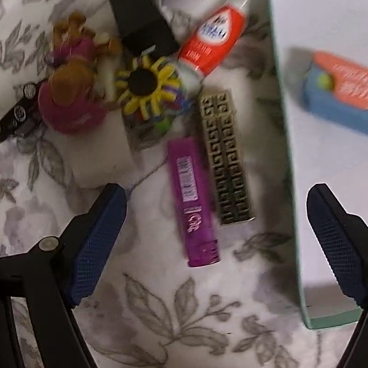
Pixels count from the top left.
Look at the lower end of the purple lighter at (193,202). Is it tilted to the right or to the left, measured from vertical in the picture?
right
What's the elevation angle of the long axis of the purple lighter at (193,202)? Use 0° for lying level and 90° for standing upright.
1 degree
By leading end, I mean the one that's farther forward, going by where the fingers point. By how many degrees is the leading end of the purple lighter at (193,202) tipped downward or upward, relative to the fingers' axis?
61 degrees up
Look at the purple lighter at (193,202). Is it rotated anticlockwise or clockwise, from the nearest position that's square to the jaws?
anticlockwise
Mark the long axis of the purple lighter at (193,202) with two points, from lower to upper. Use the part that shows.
(204,265) and (183,137)
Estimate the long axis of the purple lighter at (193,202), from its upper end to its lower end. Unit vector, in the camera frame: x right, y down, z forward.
[0.15, 0.99, -0.02]
